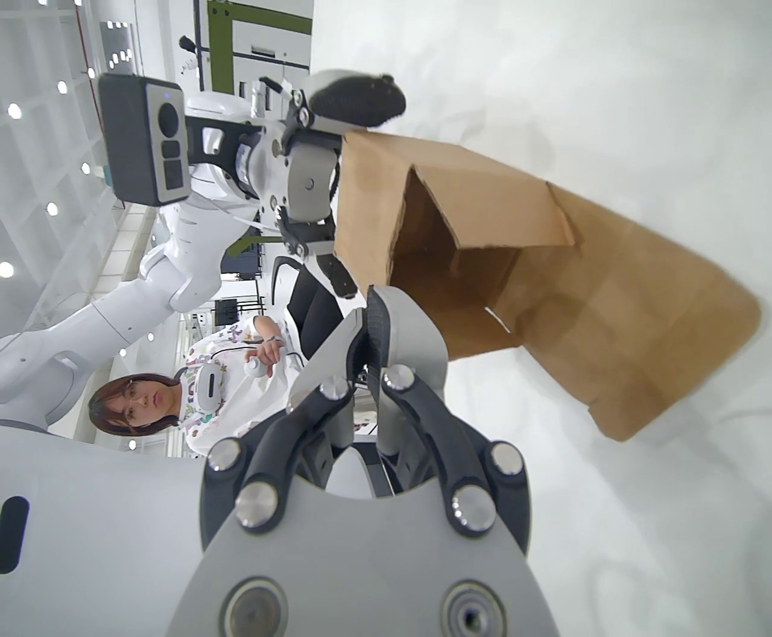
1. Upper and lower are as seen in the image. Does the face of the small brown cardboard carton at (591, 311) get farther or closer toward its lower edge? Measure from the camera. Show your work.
Normal (right, down, forward): (-0.90, 0.14, -0.41)
Result: Farther.
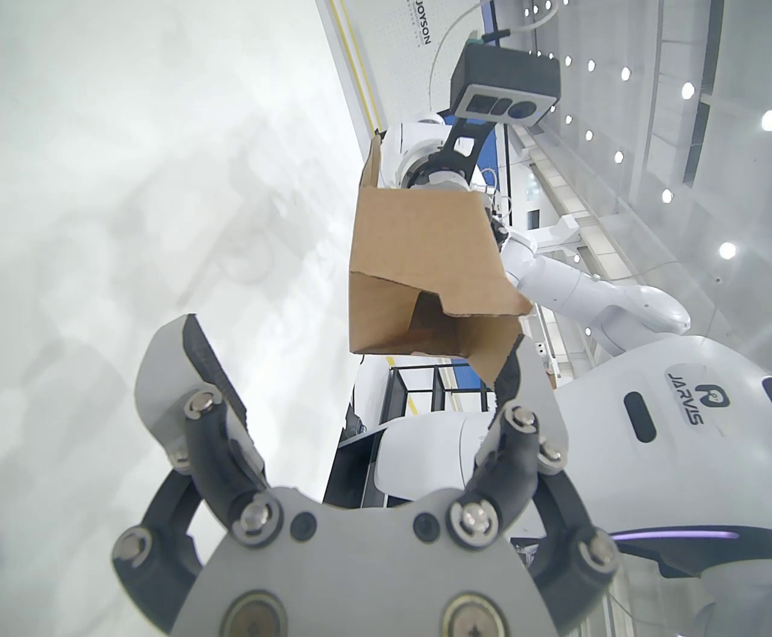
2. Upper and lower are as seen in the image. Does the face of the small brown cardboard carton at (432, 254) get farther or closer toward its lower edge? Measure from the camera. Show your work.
Normal (right, down, forward): (0.10, -0.63, -0.77)
Result: Closer.
